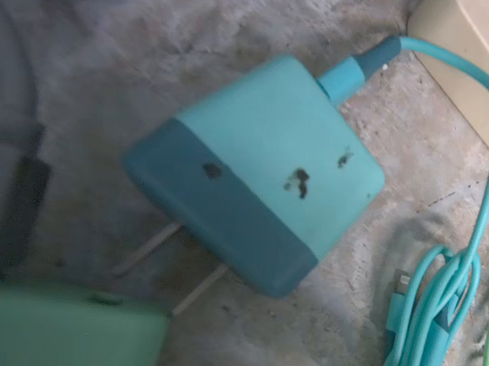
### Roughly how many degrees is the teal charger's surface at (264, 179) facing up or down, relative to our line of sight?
11° up

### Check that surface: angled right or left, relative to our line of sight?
right

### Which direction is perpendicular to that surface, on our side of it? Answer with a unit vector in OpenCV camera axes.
[0.11, -0.18, -0.98]

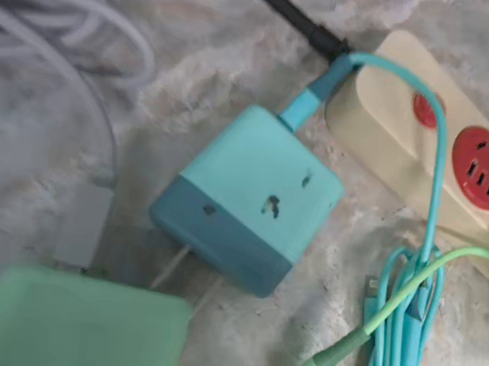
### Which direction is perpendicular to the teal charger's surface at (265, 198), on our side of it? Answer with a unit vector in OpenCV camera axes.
[0.22, -0.25, -0.94]

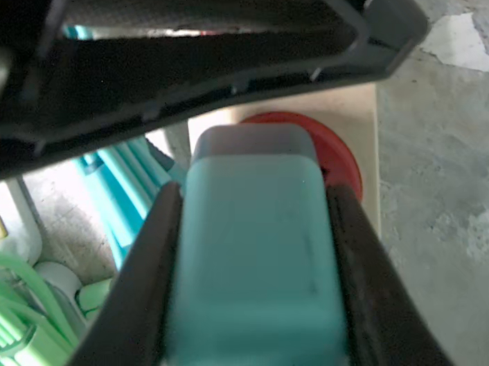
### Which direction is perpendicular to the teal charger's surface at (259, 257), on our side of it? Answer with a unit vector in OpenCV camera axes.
[-0.05, -0.68, -0.74]

